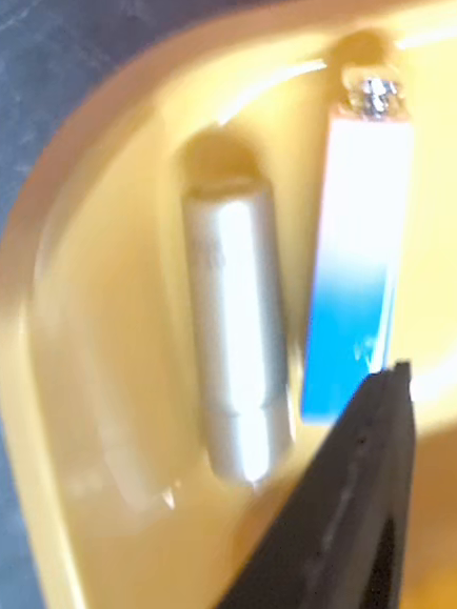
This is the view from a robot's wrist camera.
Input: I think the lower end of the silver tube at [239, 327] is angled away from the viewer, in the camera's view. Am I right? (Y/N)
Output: Y
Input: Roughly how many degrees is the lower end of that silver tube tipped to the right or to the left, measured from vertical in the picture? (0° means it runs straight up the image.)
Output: Right by 5 deg.
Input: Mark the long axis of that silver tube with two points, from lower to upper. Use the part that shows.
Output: [252, 484] and [228, 186]
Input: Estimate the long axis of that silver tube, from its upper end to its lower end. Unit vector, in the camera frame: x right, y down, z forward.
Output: [0.14, 0.90, 0.41]
